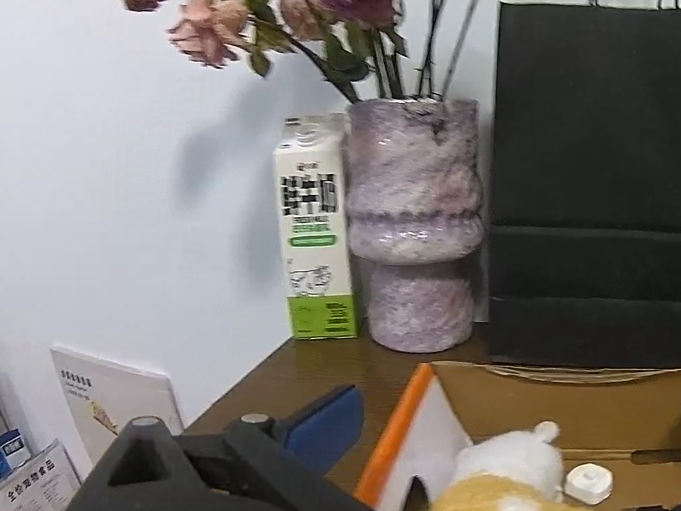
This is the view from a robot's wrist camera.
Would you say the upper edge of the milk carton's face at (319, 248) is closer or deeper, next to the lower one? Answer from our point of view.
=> closer
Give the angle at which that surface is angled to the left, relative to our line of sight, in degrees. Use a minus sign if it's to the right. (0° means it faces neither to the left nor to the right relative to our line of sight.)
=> 14
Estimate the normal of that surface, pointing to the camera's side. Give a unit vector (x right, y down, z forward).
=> (-0.20, 0.23, -0.95)
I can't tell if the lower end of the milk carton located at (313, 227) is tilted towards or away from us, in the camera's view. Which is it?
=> away from us
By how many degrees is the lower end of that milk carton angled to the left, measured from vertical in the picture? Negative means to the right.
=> -5
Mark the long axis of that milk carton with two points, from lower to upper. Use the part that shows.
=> (326, 339) and (306, 115)
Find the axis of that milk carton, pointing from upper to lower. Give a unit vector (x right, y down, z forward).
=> (0.10, 0.97, 0.21)
